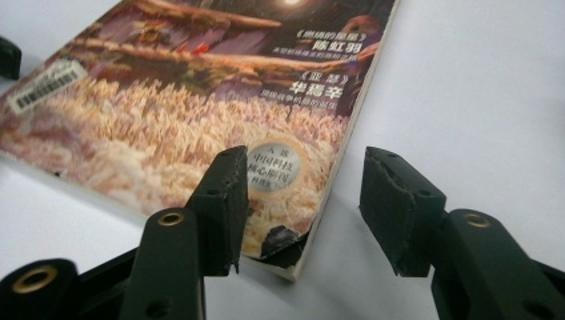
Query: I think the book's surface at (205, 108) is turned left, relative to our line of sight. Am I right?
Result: yep
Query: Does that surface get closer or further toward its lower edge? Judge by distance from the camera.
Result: closer
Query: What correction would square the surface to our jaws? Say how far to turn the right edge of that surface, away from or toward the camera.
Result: turn it 5 degrees away from the camera
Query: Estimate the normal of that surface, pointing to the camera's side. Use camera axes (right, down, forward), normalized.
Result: x=-0.08, y=-0.53, z=-0.85
